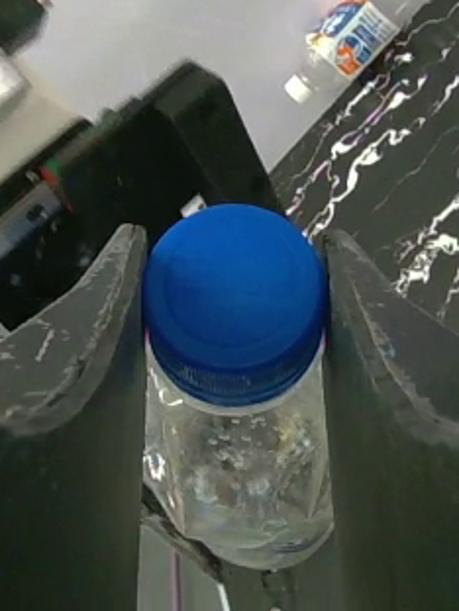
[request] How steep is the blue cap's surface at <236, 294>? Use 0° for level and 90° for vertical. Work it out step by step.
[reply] Normal (right, down, forward): [-0.03, -0.35, -0.94]
Up: [-0.73, -0.33, -0.60]
Result: 46 degrees
